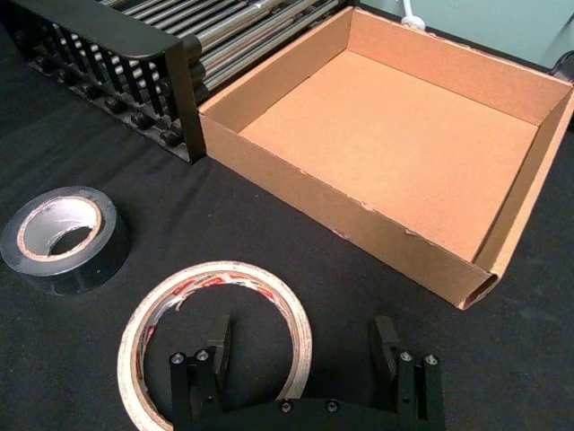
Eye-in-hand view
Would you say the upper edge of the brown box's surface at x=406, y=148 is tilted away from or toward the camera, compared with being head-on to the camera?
Away from the camera

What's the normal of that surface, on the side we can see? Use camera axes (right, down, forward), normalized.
[0.01, -0.60, -0.80]

